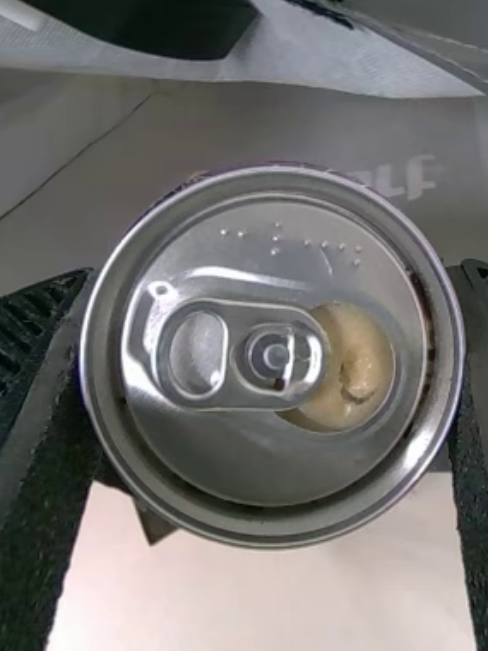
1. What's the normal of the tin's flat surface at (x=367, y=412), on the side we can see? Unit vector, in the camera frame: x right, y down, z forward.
x=-0.11, y=-0.03, z=-0.99
